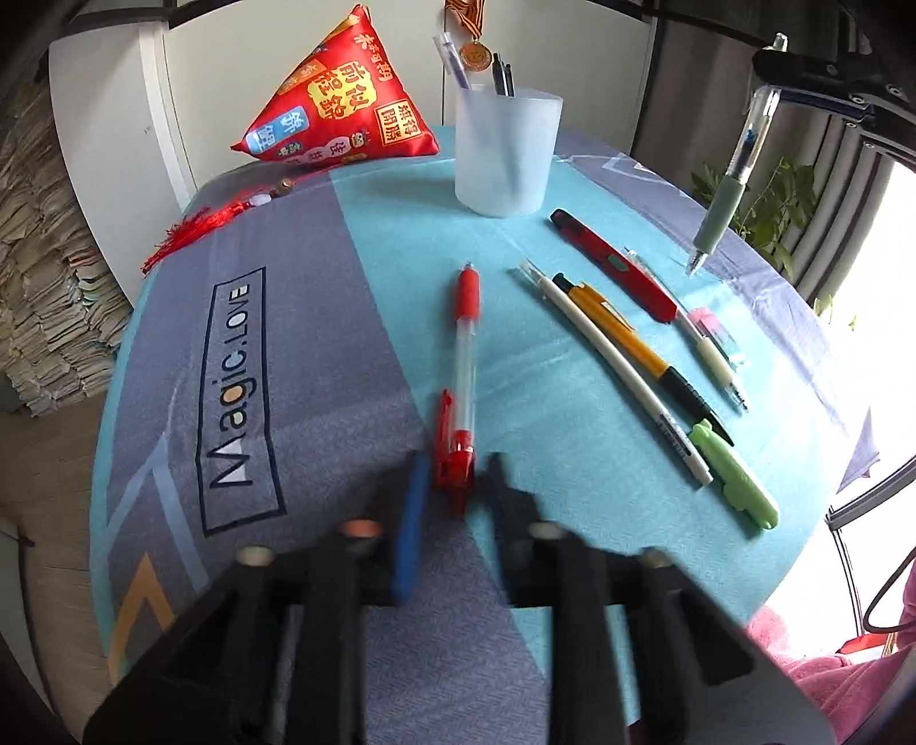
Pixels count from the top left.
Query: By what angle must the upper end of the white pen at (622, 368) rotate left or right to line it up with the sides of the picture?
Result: Turn it right by 40°
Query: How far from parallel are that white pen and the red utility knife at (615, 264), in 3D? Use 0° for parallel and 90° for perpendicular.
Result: 1°
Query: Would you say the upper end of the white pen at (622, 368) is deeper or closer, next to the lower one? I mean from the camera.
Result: Deeper
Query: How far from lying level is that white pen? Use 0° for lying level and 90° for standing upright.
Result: 1°
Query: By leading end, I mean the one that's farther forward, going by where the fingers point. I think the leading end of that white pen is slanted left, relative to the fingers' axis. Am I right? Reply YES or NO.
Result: YES
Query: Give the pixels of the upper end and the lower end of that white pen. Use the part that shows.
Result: (522, 261) and (709, 484)
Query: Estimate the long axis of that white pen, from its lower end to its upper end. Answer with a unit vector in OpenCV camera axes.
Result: [-0.46, -0.73, 0.51]
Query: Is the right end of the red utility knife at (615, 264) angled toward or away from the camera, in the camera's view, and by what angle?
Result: Toward by 30°
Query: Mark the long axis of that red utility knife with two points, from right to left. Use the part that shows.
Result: (673, 320) and (552, 213)
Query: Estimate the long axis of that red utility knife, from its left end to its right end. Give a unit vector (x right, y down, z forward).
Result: [0.44, 0.73, -0.52]
